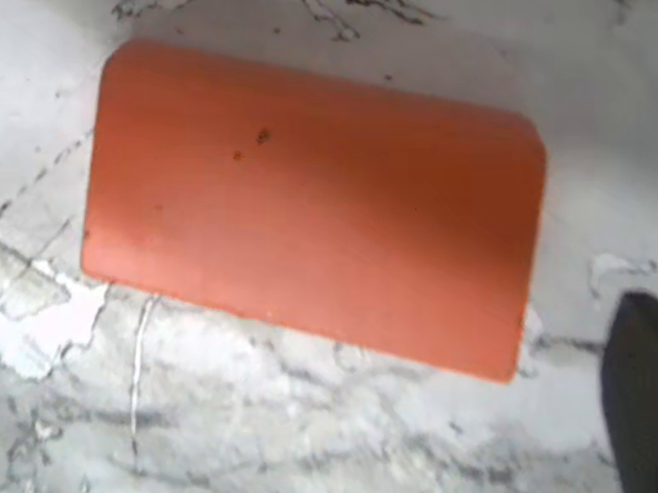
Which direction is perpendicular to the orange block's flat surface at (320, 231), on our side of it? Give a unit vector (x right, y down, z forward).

[-0.07, 0.44, -0.90]

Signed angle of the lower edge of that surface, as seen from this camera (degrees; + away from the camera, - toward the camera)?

25

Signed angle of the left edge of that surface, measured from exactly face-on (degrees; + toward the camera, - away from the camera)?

-5

